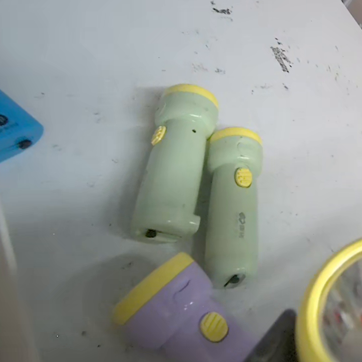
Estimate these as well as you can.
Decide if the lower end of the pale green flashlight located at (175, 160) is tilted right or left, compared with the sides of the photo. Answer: Left
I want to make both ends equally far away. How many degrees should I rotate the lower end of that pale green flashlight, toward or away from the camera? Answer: Turn it 33 degrees away from the camera
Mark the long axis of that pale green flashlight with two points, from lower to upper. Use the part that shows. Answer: (158, 241) and (191, 84)
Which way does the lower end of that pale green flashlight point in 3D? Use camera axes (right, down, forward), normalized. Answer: [-0.12, 0.86, -0.49]
